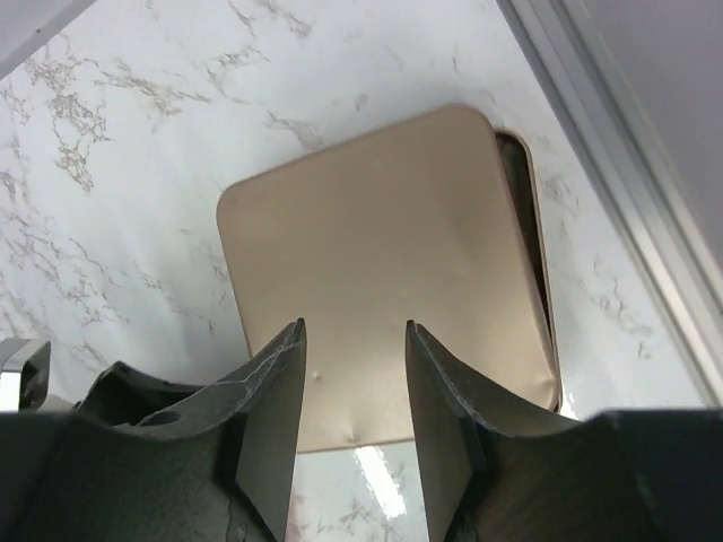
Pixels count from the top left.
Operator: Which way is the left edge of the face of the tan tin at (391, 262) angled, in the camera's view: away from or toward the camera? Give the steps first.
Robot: Normal (right, down, forward): [-0.28, 0.06, -0.96]
Result: away from the camera
